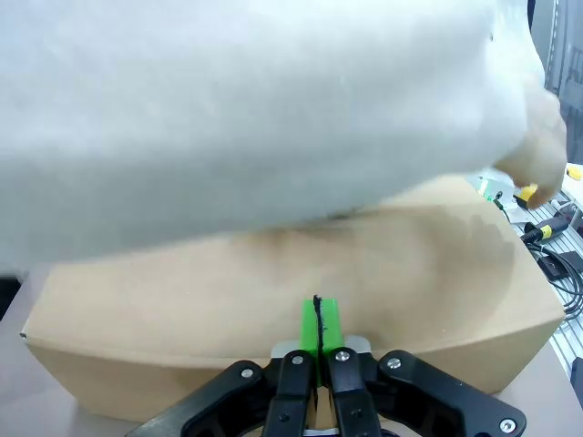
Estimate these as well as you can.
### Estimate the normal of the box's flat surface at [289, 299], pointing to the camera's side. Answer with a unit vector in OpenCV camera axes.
x=0.03, y=-0.80, z=-0.60

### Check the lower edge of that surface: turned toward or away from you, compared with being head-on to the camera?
toward me

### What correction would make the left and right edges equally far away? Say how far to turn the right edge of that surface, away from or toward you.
turn it 2° toward me

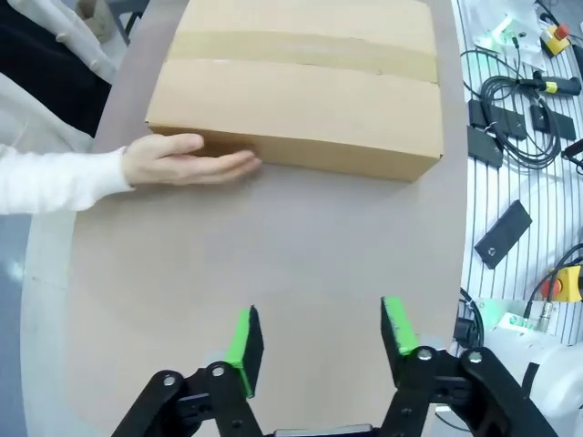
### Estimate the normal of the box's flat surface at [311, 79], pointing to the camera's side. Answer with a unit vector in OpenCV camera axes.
x=-0.02, y=-0.11, z=-0.99

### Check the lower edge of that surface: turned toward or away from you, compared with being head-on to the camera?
toward me

